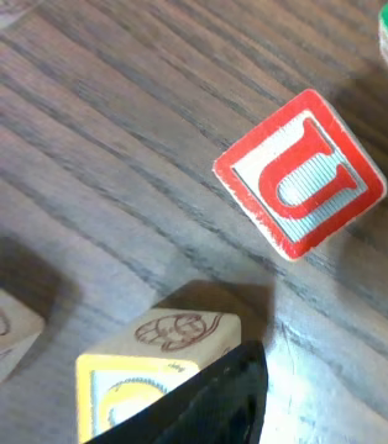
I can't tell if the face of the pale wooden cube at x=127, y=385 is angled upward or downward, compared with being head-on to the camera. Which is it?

Down

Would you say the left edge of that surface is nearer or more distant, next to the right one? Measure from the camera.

More distant

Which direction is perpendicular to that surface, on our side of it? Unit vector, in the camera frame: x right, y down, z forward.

(-0.42, 0.15, -0.90)

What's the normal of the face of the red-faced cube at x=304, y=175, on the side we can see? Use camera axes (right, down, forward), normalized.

(-0.41, 0.16, -0.90)

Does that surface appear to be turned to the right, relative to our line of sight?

No

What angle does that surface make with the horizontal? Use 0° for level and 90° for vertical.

1°

